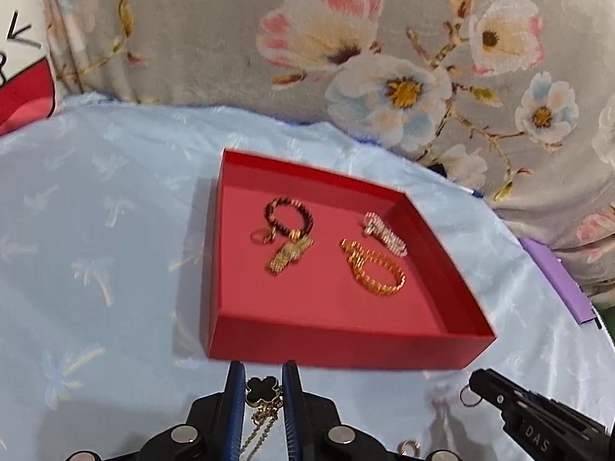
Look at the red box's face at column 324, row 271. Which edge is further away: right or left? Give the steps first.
Normal (right, down, forward): [0.33, -0.77, -0.54]
Result: right
